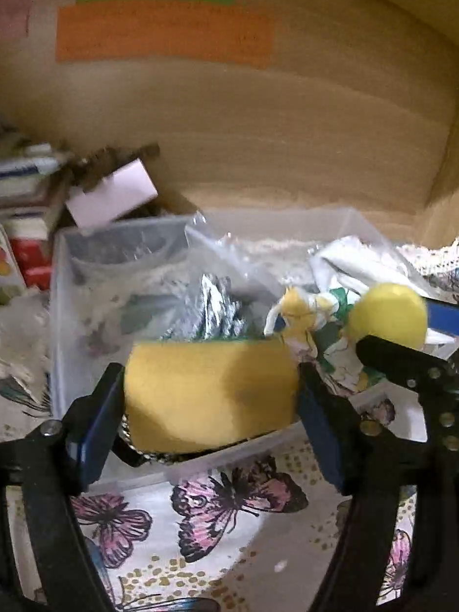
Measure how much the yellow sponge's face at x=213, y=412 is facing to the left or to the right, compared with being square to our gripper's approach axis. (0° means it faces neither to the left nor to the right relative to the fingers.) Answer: right by 4 degrees
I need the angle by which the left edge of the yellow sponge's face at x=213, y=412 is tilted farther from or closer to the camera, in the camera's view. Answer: closer by 6 degrees
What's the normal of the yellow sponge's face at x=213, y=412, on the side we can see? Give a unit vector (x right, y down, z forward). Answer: x=0.14, y=0.01, z=-0.99
